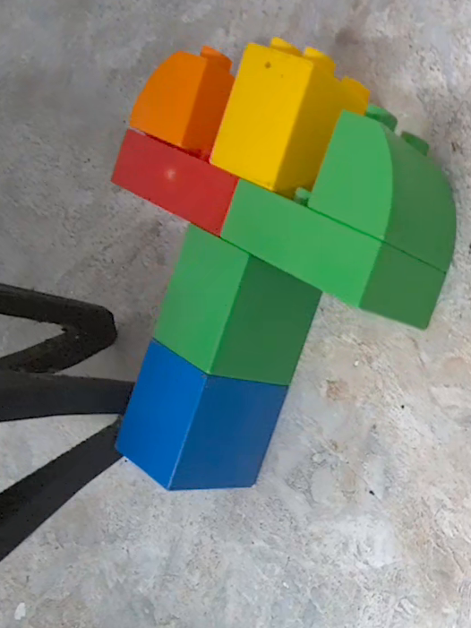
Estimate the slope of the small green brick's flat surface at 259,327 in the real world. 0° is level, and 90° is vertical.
84 degrees
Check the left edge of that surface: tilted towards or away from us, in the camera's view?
towards
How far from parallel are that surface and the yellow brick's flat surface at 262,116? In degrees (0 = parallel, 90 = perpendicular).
84 degrees
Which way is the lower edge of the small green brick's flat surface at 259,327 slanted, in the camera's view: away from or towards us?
away
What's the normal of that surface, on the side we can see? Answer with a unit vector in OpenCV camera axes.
(0.43, 0.33, -0.84)
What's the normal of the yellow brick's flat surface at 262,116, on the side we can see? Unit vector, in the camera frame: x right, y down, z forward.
(-0.80, -0.13, -0.58)
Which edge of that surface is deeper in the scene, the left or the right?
left
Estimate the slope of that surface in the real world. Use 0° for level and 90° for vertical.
3 degrees
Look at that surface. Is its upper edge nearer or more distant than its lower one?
more distant
